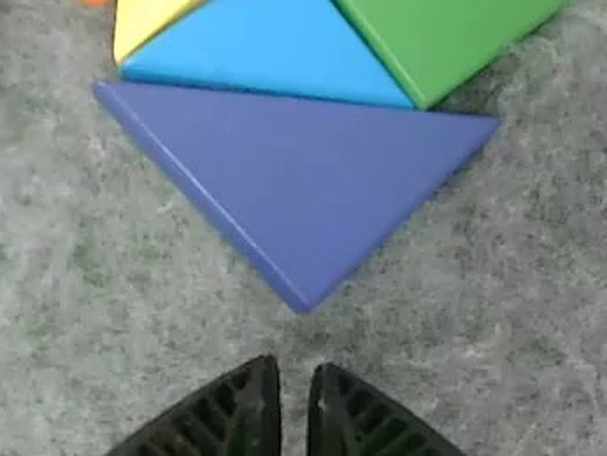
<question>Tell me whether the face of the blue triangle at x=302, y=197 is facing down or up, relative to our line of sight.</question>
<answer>up</answer>
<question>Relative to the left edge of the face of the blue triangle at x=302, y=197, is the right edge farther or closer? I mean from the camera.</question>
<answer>farther</answer>
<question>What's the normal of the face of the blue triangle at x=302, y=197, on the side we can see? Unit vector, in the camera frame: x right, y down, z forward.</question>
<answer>x=0.18, y=-0.15, z=-0.97</answer>
